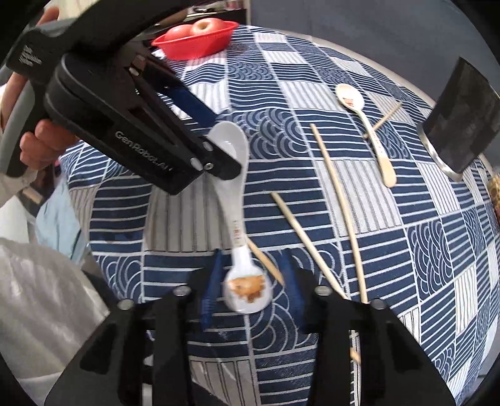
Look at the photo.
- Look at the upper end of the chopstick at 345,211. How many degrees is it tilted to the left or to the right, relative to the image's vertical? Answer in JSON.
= {"direction": "left", "degrees": 16}
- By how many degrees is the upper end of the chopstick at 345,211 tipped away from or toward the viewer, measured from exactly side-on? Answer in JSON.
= {"direction": "away", "degrees": 24}
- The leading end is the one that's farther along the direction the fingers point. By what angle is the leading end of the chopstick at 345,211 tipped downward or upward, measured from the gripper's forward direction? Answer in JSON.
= {"direction": "up", "degrees": 49}
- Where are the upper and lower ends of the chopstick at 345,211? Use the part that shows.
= 311,123 and 364,303
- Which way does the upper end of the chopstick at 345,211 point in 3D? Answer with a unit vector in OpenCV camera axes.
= [-0.09, -0.89, 0.46]
